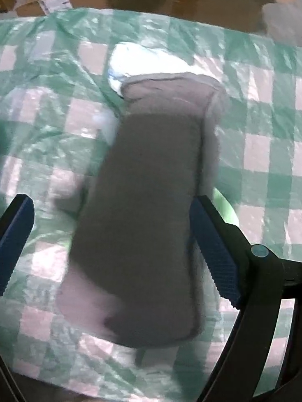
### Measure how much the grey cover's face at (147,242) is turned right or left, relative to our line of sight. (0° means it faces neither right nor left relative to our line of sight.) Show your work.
Normal (right, down, forward): (0.16, 0.00, -0.99)
Result: 9 degrees right

